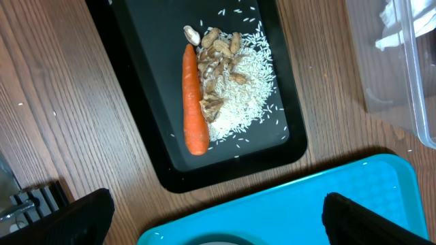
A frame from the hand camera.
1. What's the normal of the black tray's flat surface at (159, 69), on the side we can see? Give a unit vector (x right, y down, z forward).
x=-0.02, y=0.24, z=-0.97
